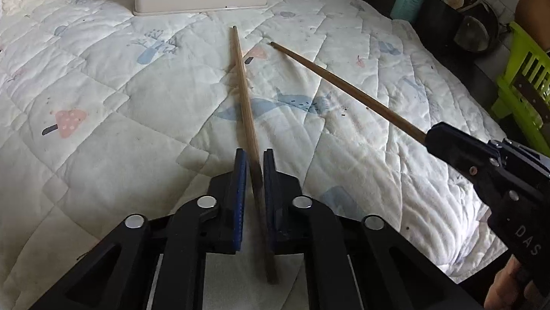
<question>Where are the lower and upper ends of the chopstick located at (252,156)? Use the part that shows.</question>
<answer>(273,283) and (235,26)</answer>
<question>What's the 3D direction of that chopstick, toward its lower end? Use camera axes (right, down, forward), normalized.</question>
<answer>[0.18, 0.86, -0.48]</answer>
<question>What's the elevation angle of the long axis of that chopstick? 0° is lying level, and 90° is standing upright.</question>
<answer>2 degrees</answer>
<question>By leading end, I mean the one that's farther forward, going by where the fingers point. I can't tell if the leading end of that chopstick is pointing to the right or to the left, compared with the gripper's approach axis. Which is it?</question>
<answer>Left</answer>
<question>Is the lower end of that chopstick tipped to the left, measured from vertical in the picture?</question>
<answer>No</answer>
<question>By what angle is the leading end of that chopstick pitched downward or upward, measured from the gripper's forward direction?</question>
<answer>Up by 31 degrees</answer>
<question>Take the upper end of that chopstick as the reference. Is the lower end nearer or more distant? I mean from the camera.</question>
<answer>Nearer</answer>
